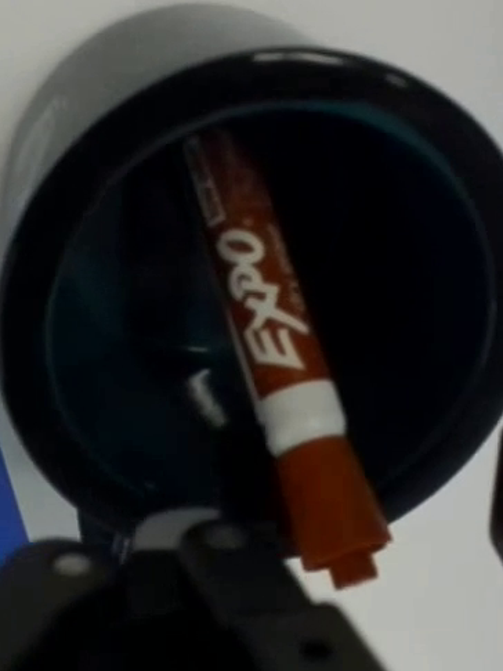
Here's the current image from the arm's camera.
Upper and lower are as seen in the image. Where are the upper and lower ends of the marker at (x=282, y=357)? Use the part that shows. (x=211, y=130) and (x=353, y=585)
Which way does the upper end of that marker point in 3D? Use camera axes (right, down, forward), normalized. x=-0.28, y=-0.92, z=0.29
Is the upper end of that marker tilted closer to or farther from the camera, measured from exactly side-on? Farther from the camera
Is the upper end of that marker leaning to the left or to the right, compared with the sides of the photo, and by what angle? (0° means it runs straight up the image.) 17 degrees to the left
